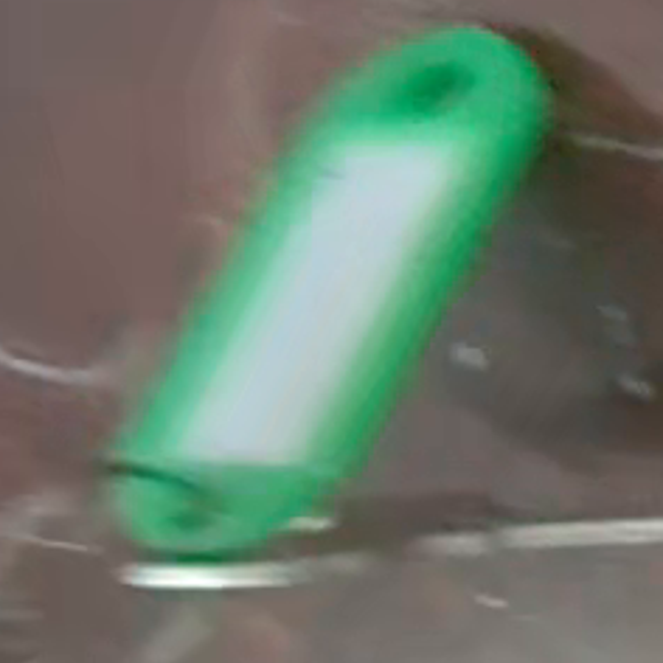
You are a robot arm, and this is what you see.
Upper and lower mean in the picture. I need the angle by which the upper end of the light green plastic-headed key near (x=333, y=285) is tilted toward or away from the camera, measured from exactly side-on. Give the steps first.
Ends: upper (x=480, y=24); lower (x=177, y=562)
Axis, lower to upper (right, down, forward): (0.41, -0.83, 0.38)
Result: 23° away from the camera

